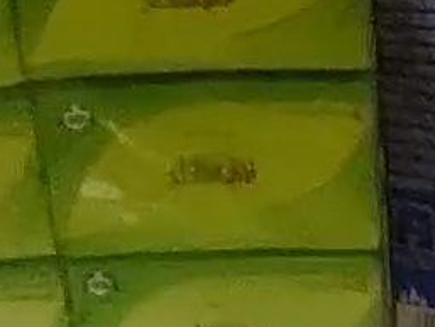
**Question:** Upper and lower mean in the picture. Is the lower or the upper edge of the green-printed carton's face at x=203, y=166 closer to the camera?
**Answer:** the upper edge

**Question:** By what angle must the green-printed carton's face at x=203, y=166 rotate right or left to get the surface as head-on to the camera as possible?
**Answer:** turn it 7° right

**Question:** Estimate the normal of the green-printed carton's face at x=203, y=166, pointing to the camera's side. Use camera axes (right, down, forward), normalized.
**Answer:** (-0.11, 0.19, -0.98)

